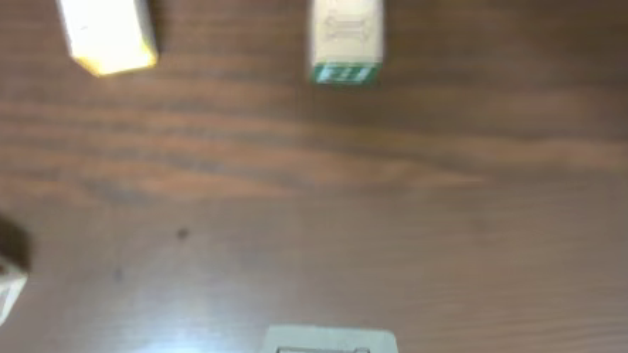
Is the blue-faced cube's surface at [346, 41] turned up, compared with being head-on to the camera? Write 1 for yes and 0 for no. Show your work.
Normal (right, down, forward): [0.07, -0.10, -0.99]
Result: 1
